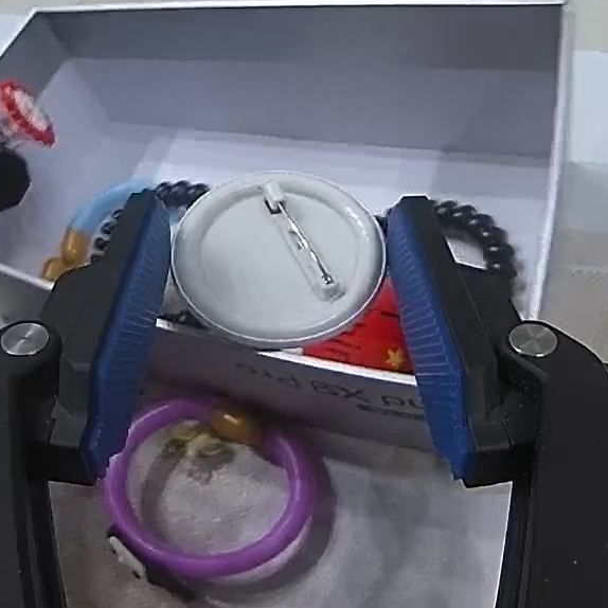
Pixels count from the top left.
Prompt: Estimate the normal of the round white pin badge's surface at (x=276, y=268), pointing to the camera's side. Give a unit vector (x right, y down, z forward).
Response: [0.02, -0.25, -0.97]

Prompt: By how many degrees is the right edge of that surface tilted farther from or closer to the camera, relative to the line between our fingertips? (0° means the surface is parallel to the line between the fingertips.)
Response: 1° closer to the camera

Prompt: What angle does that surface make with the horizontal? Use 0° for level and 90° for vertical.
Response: 21°

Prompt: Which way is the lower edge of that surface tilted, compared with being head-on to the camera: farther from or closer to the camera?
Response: closer to the camera

